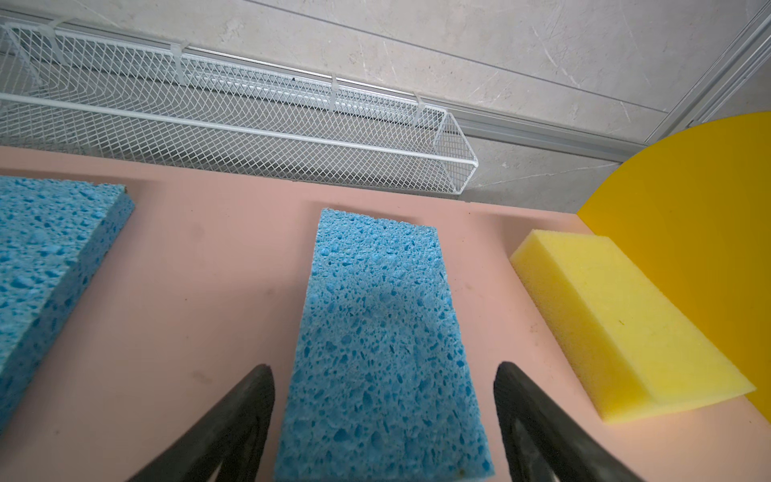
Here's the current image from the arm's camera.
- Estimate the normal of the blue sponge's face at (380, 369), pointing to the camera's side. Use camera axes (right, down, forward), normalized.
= [0.24, -0.70, -0.67]
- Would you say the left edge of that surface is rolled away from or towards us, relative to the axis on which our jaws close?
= Towards us
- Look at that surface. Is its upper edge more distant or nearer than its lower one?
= More distant
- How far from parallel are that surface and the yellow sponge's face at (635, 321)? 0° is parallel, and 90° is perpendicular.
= 2 degrees
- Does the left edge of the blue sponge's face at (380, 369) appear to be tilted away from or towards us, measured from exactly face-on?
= Towards us
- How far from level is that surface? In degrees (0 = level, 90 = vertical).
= 2 degrees
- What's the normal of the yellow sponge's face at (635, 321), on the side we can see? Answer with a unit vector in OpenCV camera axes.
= [0.23, -0.68, -0.70]
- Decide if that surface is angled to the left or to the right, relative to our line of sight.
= To the right
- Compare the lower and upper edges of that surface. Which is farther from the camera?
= The upper edge
